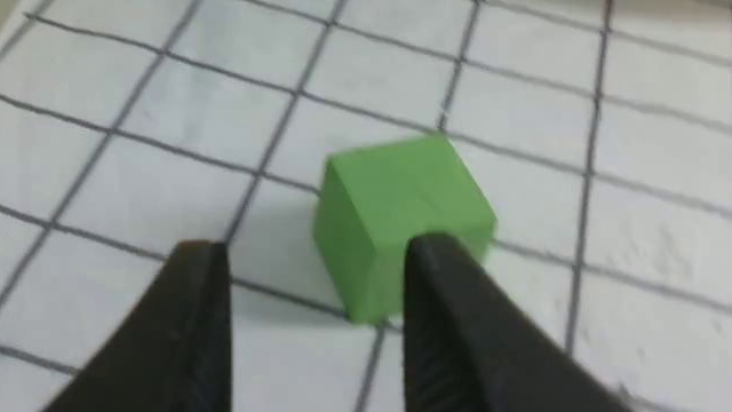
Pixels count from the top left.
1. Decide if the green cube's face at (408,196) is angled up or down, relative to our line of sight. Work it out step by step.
Normal (right, down, forward): (0.15, -0.65, -0.75)
Result: Up.
